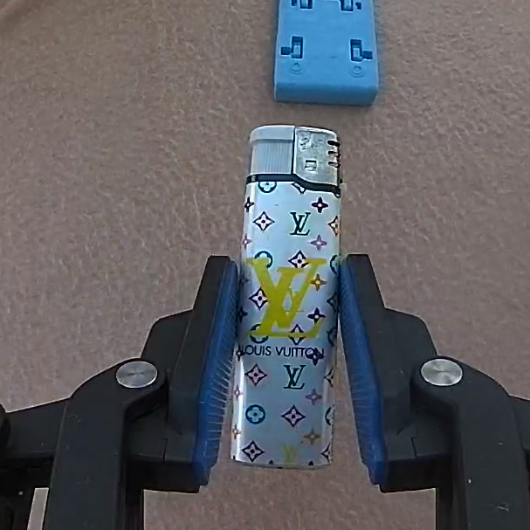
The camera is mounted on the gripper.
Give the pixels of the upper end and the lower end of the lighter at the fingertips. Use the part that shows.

(291, 126) and (288, 467)

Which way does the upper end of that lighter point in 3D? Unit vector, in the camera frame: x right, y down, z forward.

x=0.02, y=-1.00, z=0.08

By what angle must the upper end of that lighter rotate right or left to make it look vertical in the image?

0 deg

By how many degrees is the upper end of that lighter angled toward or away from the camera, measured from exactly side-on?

1 deg away

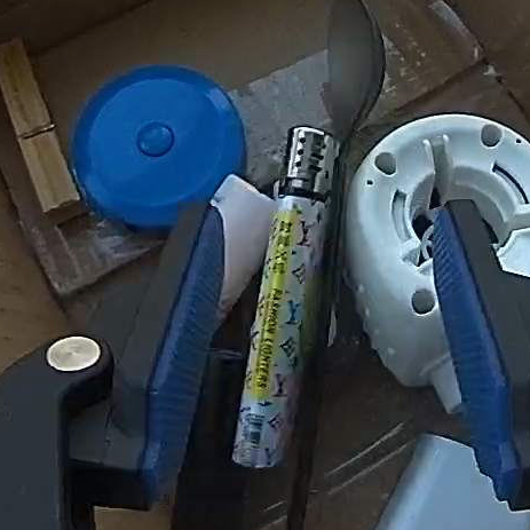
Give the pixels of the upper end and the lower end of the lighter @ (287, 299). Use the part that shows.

(317, 127) and (257, 468)

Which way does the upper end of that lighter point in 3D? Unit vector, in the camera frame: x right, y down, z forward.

x=0.18, y=-0.97, z=0.16

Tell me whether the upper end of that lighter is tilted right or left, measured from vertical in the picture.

Right

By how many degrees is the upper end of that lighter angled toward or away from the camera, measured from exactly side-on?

8 deg away

